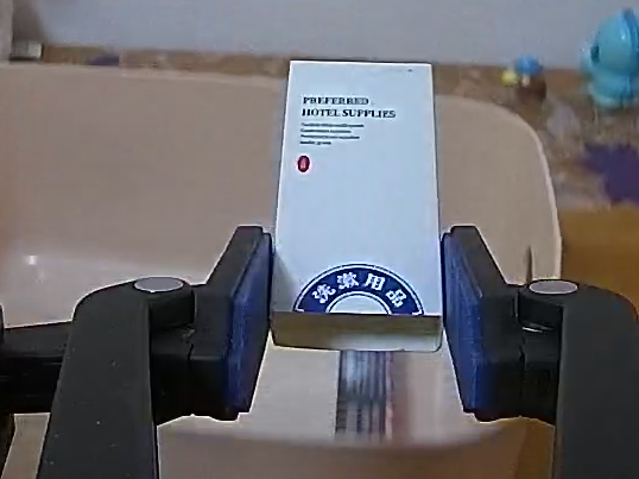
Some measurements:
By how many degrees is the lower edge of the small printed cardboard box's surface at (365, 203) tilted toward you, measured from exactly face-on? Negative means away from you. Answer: 34
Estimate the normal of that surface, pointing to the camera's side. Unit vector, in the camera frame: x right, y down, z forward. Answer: x=-0.03, y=-0.53, z=-0.85
